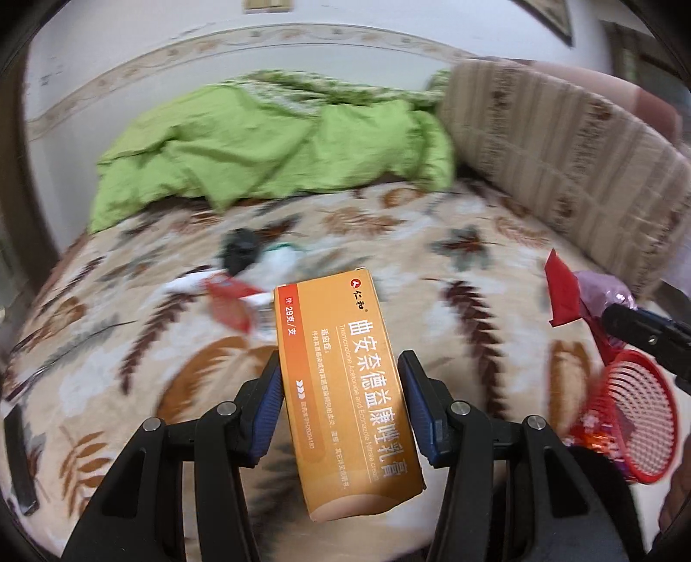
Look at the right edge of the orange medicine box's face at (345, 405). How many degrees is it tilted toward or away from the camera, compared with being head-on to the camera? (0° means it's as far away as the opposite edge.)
toward by 1 degree
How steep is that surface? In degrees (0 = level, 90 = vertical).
20 degrees
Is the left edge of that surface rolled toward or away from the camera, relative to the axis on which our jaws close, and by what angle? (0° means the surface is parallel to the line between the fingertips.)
away by 2 degrees
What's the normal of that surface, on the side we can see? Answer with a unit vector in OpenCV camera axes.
(-0.02, -0.54, -0.84)
